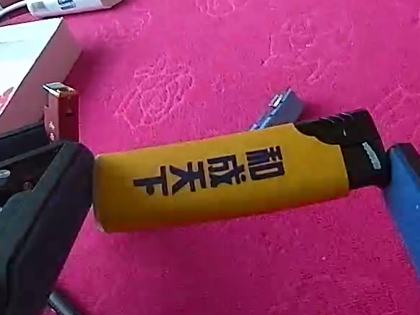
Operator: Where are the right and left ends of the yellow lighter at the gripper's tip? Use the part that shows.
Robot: [383, 140] and [92, 198]
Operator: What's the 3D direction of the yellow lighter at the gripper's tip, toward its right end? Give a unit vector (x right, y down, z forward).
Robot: [0.98, -0.19, -0.09]
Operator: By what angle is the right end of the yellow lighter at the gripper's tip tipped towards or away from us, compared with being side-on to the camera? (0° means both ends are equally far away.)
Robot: 2° towards us
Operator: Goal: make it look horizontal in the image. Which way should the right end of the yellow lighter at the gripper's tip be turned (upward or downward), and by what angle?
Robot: turn it 11° downward
